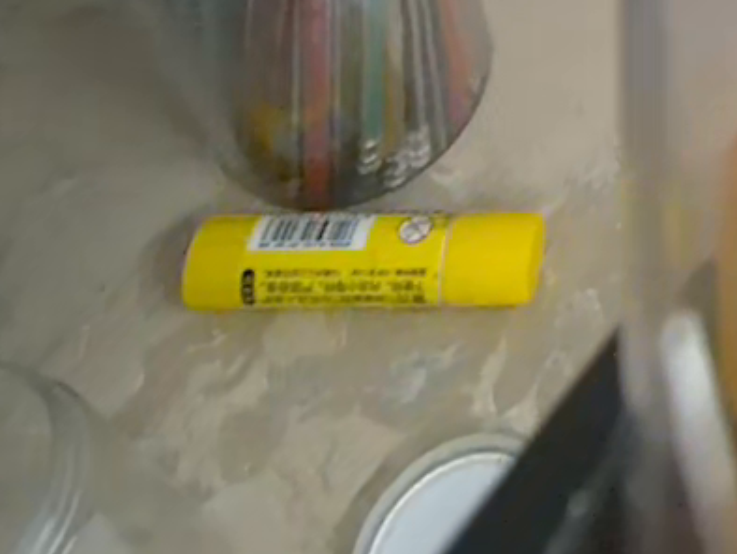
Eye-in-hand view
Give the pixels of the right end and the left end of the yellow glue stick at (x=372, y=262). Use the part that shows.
(x=542, y=261) and (x=184, y=263)

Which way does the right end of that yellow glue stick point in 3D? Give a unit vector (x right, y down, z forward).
(0.96, 0.10, -0.26)

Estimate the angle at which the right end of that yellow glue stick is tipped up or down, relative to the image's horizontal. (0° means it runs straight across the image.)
0°.

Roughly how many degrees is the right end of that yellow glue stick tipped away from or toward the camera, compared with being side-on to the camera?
Toward by 15°.

